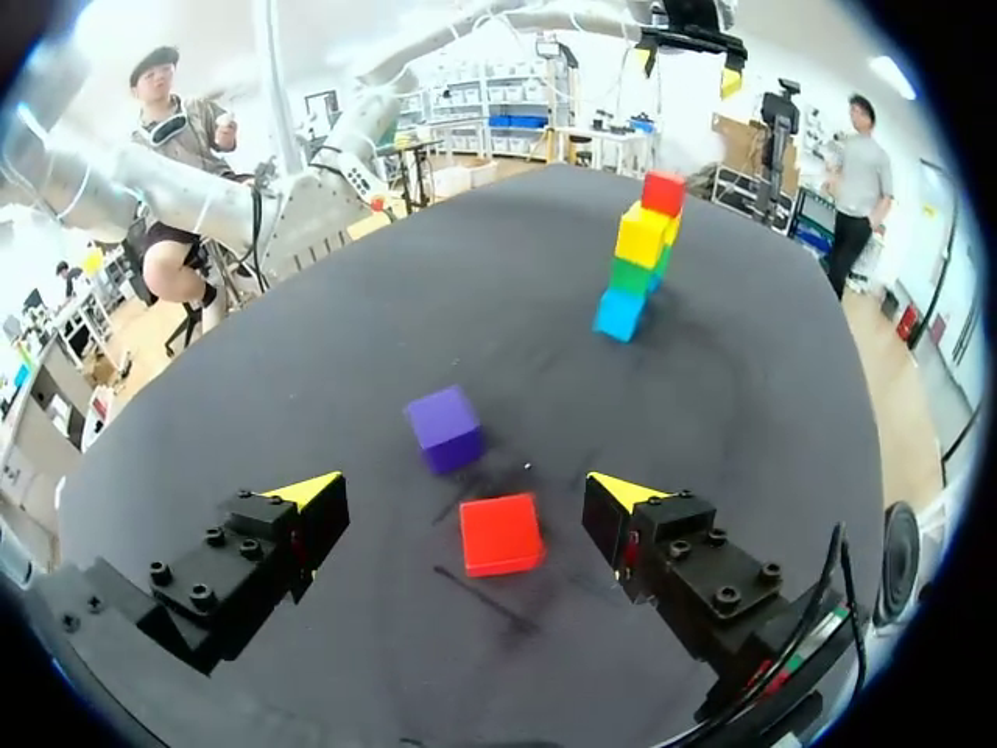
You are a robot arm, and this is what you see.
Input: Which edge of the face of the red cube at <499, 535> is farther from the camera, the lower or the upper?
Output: upper
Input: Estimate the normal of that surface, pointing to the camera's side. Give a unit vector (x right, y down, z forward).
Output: (-0.02, -0.67, -0.74)
